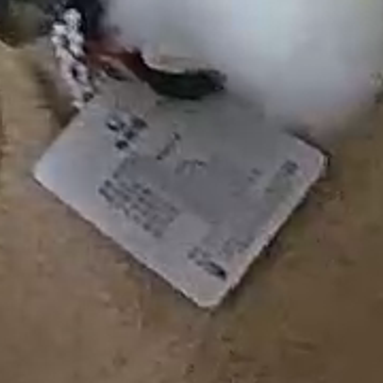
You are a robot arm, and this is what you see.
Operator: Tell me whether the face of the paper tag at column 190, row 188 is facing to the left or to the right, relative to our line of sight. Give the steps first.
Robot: Normal (right, down, forward): [-0.29, -0.23, -0.93]
Result: left
